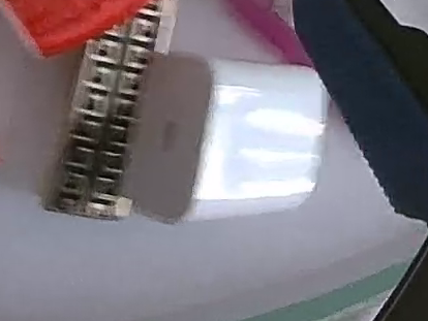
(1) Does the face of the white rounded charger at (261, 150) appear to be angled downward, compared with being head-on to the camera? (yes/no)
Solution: Yes
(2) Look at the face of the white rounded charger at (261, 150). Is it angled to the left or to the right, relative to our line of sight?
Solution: To the right
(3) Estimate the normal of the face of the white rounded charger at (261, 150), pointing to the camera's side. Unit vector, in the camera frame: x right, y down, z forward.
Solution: x=0.67, y=0.22, z=-0.71
